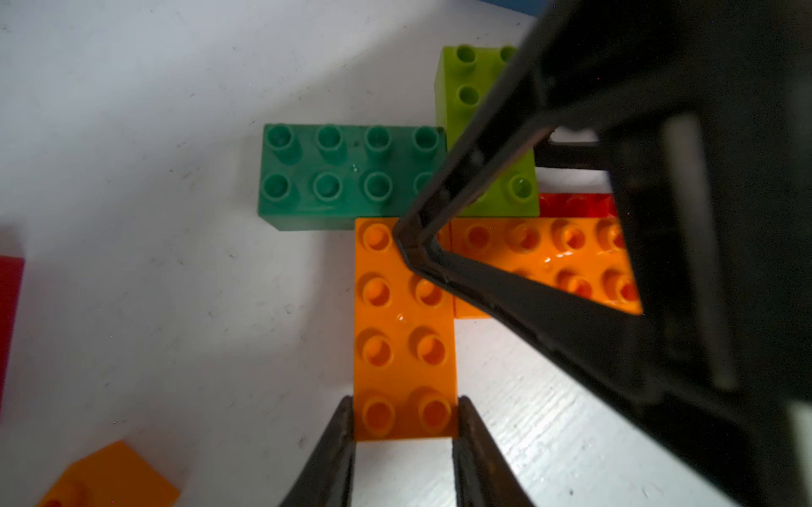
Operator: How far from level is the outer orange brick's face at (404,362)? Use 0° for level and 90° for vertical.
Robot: 2°.
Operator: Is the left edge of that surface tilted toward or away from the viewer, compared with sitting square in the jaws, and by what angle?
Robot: Toward the viewer by 2°.
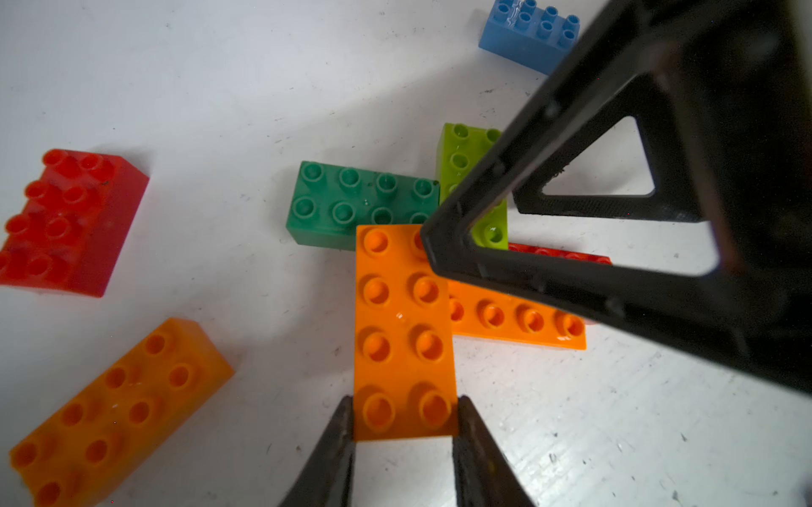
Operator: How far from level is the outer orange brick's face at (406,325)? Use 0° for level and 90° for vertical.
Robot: 3°.
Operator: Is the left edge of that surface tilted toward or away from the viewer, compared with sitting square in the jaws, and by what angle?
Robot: Toward the viewer by 2°.
